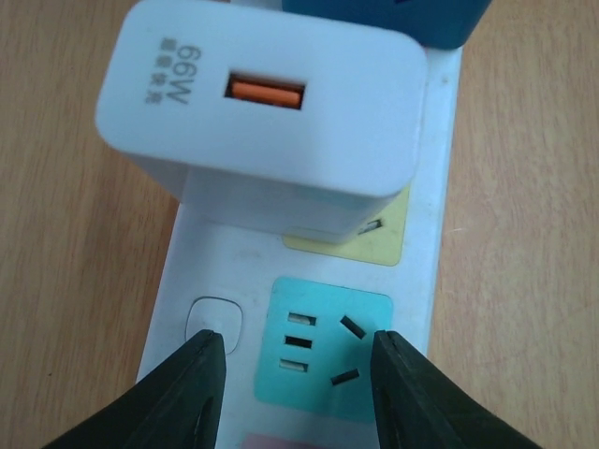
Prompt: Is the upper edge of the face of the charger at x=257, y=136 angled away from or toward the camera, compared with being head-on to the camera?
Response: away

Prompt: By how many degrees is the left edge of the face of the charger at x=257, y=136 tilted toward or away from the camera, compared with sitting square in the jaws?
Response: toward by 1 degree

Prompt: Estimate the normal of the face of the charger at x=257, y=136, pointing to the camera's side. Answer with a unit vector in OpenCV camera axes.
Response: x=0.01, y=-0.17, z=-0.98

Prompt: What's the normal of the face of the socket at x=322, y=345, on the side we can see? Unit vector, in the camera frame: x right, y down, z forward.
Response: x=-0.01, y=-0.17, z=-0.99

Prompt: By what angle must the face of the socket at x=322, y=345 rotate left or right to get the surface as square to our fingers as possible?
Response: turn it right by 1 degree

